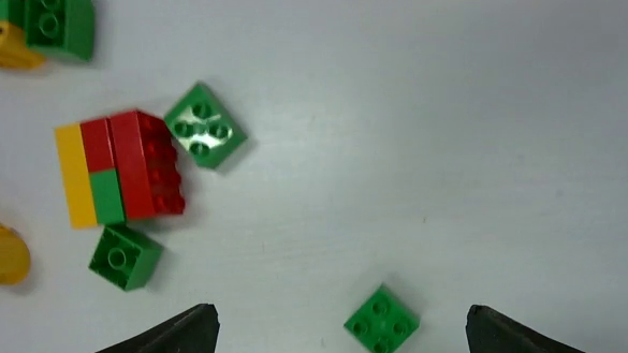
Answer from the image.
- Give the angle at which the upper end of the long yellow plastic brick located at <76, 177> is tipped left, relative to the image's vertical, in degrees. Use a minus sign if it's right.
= 12
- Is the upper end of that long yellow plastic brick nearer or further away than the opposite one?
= Further away.
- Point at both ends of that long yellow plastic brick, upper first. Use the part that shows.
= <65, 125> and <86, 227>
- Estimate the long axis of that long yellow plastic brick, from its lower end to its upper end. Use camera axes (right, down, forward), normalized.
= (-0.18, -0.97, 0.15)
